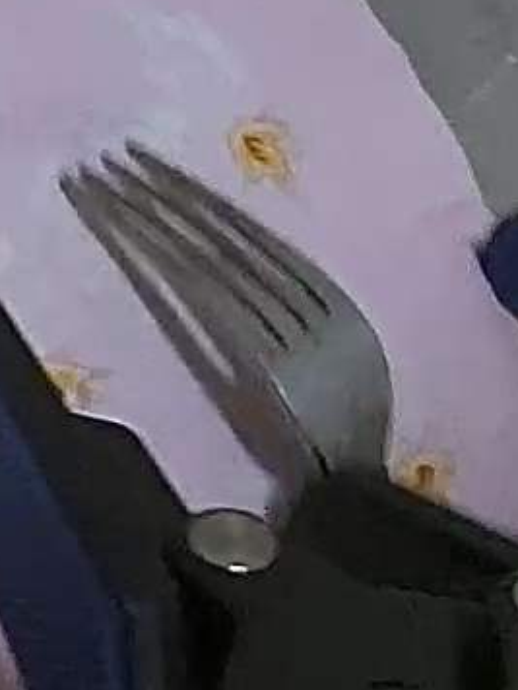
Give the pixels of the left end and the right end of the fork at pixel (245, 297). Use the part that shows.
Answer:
(82, 152) and (403, 443)
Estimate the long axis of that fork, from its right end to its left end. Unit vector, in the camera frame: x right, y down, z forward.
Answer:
(-0.75, -0.66, -0.03)
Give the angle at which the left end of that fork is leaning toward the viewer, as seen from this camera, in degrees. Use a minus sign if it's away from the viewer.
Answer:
0
